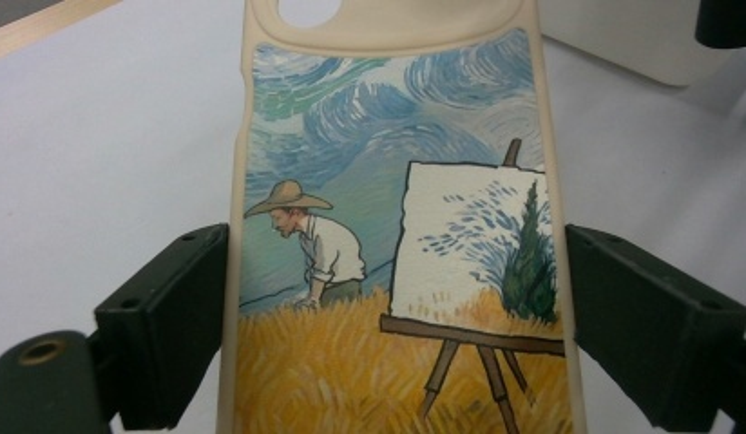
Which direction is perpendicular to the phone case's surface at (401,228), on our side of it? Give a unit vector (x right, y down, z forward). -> [0.00, -0.22, -0.98]
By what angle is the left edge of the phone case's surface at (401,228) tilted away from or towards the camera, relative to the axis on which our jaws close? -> 1° away
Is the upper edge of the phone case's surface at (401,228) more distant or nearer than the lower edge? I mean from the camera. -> More distant
